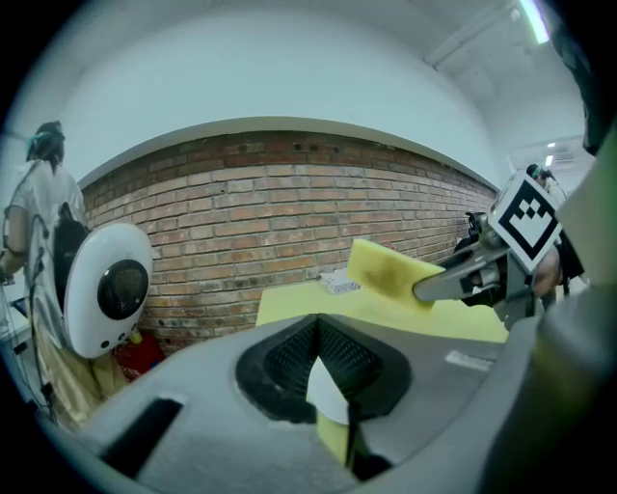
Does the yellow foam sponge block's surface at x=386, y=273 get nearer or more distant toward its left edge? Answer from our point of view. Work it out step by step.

Normal (right, down, forward): [-0.68, 0.07, -0.73]
Result: more distant

